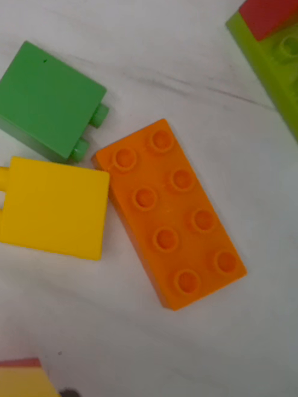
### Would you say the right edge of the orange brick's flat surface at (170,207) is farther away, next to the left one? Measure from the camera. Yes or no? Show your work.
Normal (right, down, forward): x=0.34, y=-0.19, z=-0.92
Result: Yes

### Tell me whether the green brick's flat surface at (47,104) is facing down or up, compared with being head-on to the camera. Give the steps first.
Normal (right, down, forward): x=0.32, y=-0.15, z=-0.93
Result: Up

